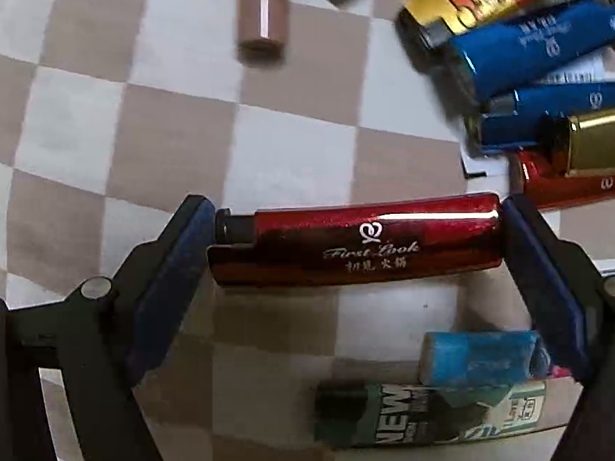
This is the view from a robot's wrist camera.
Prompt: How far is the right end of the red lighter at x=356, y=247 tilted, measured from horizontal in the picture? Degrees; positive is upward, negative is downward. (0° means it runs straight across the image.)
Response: 5

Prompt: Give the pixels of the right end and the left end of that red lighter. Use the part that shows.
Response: x=503, y=227 and x=208, y=254

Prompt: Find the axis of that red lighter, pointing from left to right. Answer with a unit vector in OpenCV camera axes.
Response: x=0.99, y=-0.07, z=-0.15

